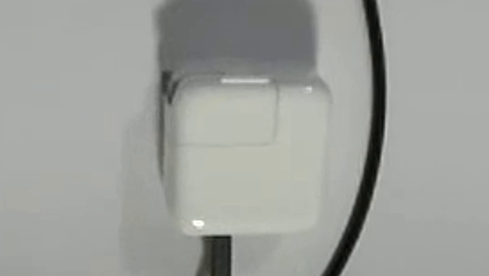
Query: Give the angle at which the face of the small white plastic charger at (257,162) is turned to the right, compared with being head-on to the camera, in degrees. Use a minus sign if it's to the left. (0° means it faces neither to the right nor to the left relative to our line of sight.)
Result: 12
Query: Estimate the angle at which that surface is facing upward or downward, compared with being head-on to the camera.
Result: Downward by 21 degrees
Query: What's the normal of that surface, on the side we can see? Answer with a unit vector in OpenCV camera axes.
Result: [0.18, 0.33, -0.93]
